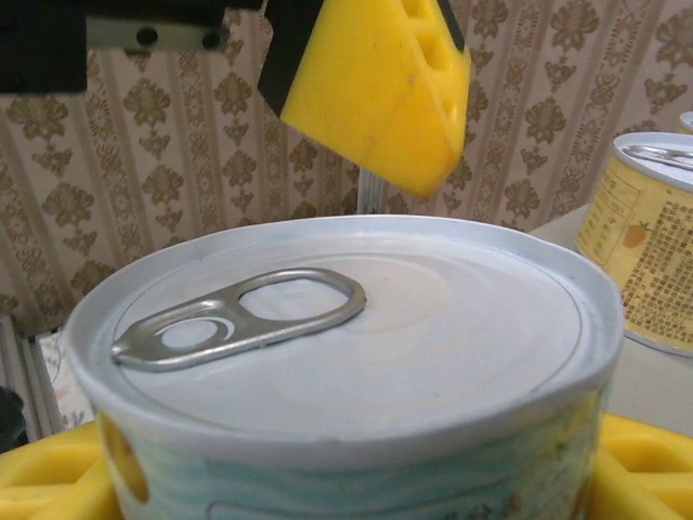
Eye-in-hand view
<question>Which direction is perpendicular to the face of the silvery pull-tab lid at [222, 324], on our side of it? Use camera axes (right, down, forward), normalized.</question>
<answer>x=-0.02, y=-0.92, z=-0.40</answer>
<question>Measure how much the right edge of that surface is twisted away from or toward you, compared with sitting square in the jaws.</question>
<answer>0°</answer>
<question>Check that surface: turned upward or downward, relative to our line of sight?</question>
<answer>up</answer>
